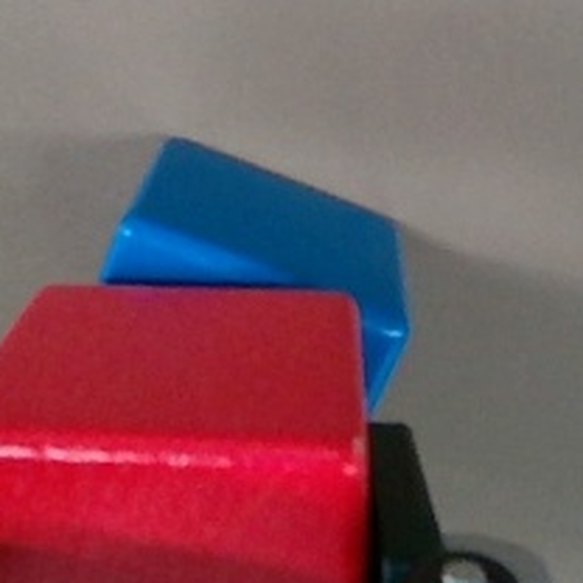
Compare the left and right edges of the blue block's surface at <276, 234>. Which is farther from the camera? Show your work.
Normal (right, down, forward): [0.35, -0.83, -0.44]
Result: the right edge
